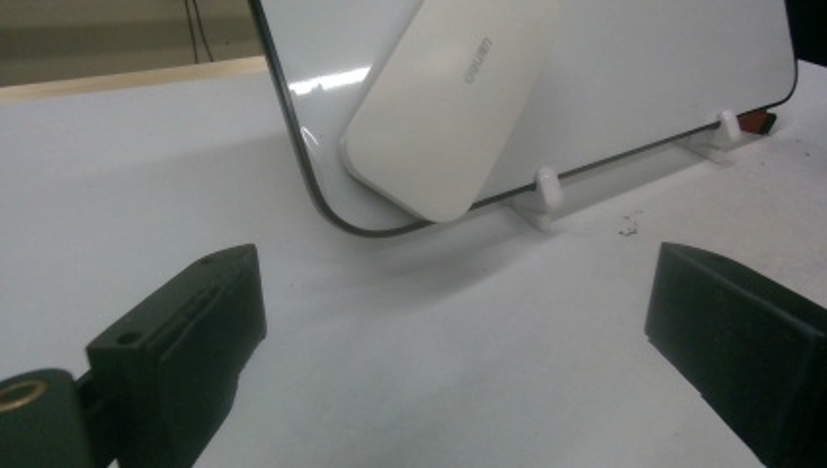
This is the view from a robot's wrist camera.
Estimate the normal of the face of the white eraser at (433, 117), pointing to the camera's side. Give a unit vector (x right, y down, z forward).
[0.28, 0.06, -0.96]

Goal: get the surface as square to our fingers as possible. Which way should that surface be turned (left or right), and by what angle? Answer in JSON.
{"turn": "left", "degrees": 17}

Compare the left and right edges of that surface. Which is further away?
Right

